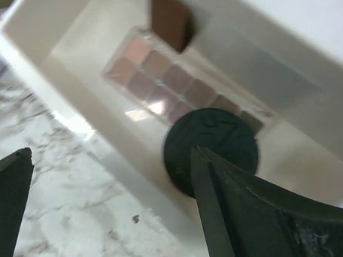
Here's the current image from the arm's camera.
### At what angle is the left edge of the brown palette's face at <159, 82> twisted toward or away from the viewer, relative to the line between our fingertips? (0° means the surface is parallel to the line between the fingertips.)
19 deg away

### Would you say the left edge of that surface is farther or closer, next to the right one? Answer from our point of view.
Farther

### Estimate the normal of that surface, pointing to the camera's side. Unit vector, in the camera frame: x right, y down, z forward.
x=-0.18, y=-0.01, z=-0.98

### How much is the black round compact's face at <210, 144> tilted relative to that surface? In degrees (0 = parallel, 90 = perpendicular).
1 deg

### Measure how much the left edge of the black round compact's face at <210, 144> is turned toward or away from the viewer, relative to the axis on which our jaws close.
19 deg away

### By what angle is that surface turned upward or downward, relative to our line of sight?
3 deg down

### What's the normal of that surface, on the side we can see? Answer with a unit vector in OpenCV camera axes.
x=-0.19, y=0.00, z=-0.98

